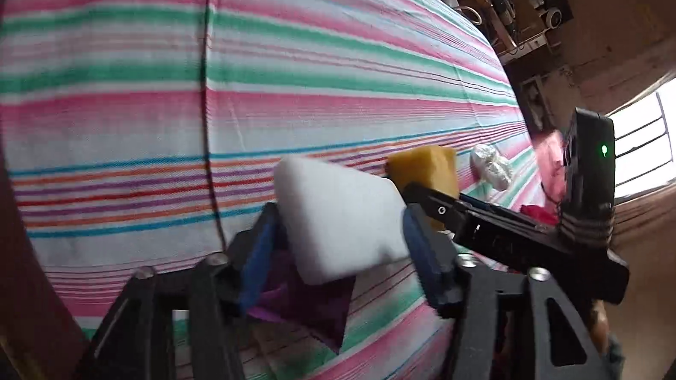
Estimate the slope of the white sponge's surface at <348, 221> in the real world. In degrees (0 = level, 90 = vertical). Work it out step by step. Normal (right, down, forward): (0.70, -0.36, -0.61)
Up: (0.58, -0.18, -0.80)
Result: 17°
